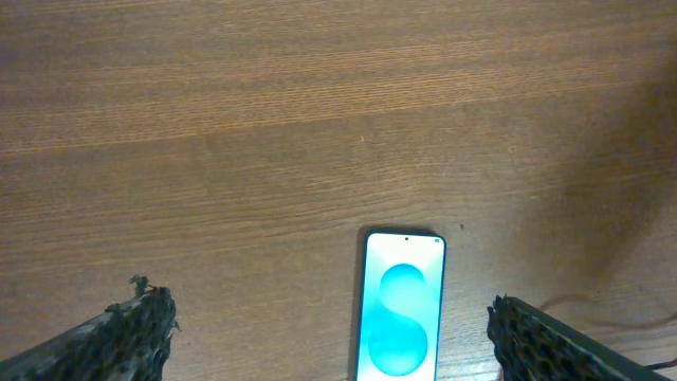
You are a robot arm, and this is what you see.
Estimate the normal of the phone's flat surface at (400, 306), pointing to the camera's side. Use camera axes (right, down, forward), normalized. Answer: (0.09, -0.02, -1.00)
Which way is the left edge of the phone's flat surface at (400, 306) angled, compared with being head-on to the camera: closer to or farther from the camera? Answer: closer
